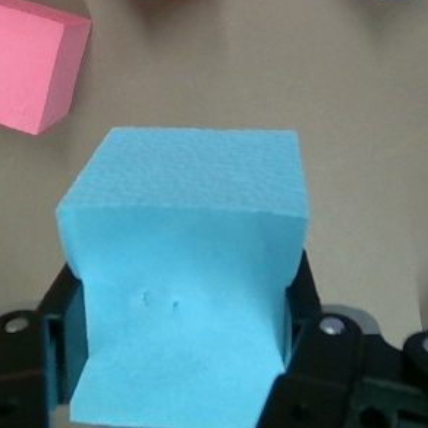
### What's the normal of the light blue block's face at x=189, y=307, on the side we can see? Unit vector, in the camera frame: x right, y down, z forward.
[-0.06, 0.39, -0.92]

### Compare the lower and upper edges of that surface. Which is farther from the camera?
lower

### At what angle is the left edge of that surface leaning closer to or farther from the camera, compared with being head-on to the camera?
6 deg farther

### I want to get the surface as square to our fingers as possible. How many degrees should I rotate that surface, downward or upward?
turn it 5 deg up

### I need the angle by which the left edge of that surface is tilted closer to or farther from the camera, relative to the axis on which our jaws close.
2 deg farther

